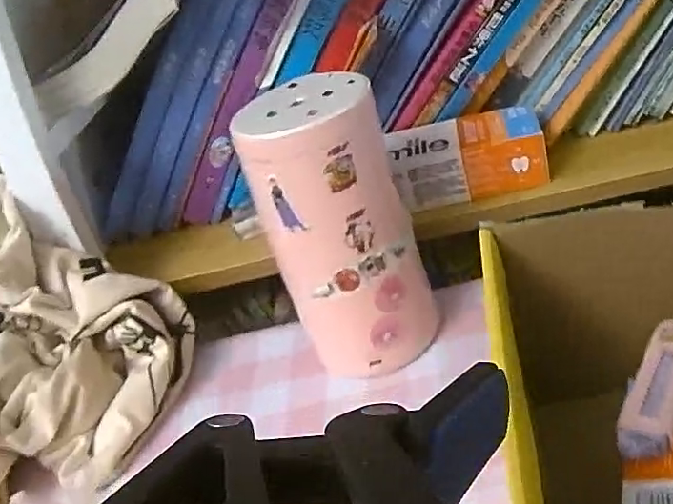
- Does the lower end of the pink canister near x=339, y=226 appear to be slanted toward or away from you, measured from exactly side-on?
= away from me
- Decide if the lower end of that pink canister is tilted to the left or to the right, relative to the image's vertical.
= to the right
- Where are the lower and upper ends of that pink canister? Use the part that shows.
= x=390, y=370 and x=297, y=79
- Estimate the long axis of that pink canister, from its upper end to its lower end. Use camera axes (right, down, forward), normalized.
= x=0.29, y=0.83, z=0.47
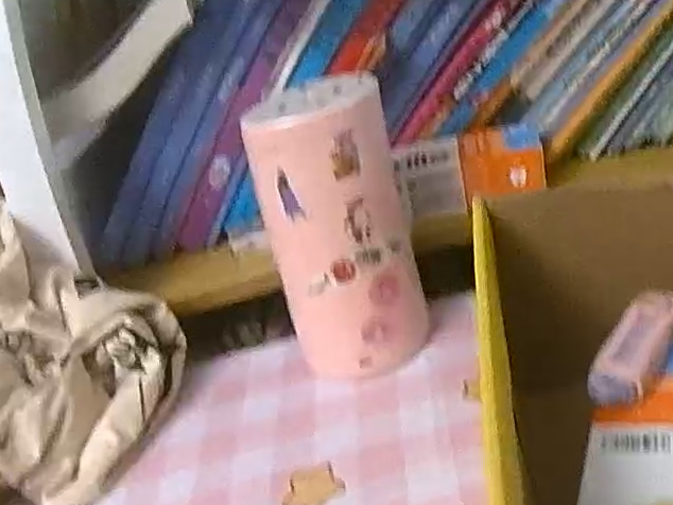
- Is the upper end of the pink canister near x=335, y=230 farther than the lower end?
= no
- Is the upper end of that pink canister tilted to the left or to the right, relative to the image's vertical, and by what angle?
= 16 degrees to the left
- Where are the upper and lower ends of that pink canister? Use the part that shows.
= x=299, y=85 and x=380, y=372
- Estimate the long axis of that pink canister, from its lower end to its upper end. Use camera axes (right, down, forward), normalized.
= x=-0.30, y=-0.87, z=-0.39
